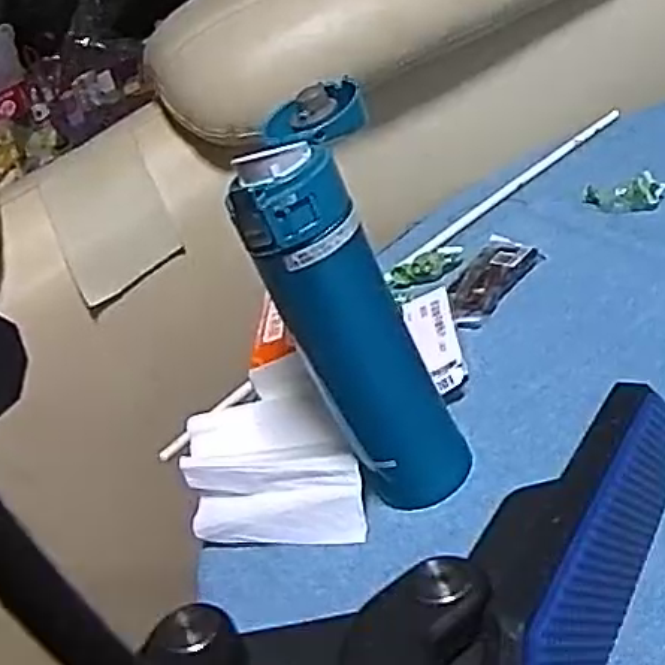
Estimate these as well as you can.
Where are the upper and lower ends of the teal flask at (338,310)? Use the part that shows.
(251,112) and (443,500)

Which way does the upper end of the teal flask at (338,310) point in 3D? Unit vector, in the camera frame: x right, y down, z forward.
(-0.42, -0.79, -0.44)

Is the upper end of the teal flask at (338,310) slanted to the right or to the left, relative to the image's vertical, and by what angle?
26 degrees left.

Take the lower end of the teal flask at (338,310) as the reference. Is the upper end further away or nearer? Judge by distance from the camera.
Nearer.

